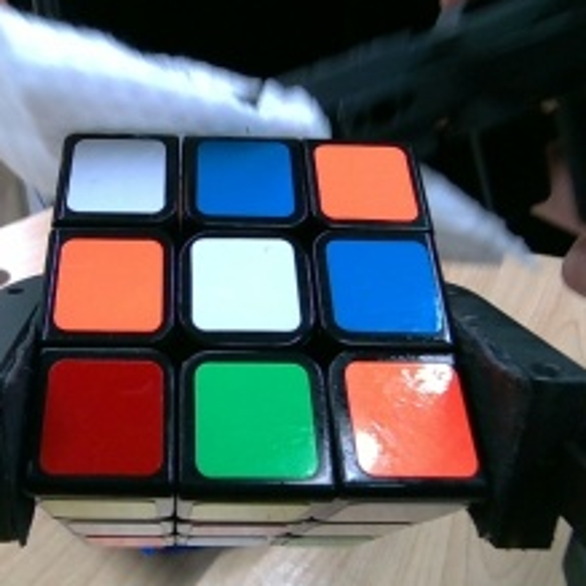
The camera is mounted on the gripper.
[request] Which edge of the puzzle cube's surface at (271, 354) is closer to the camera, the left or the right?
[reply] Left.
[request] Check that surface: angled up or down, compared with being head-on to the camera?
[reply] Up.
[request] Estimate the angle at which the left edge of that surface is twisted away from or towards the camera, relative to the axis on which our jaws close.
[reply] 0°.
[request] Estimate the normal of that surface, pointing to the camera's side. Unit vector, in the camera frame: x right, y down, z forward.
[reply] (0.18, -0.46, -0.87)
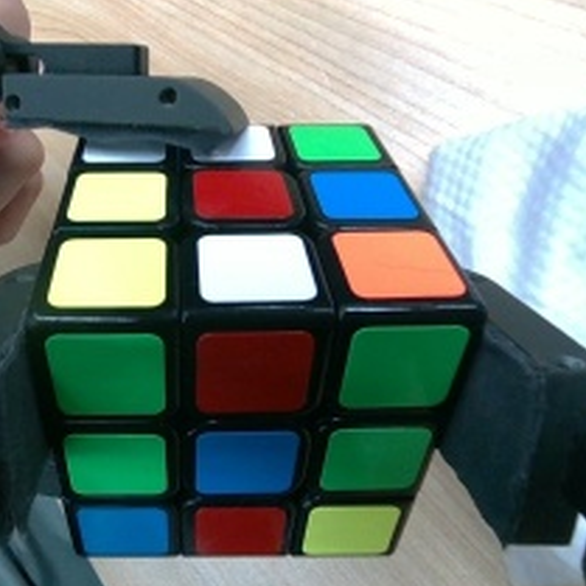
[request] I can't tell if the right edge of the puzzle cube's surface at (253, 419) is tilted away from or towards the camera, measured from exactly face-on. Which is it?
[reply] Away.
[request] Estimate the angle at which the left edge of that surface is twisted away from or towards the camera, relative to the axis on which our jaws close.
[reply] 2° towards.
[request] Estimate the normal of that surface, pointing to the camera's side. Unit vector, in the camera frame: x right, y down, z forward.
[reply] (0.18, 0.58, -0.79)
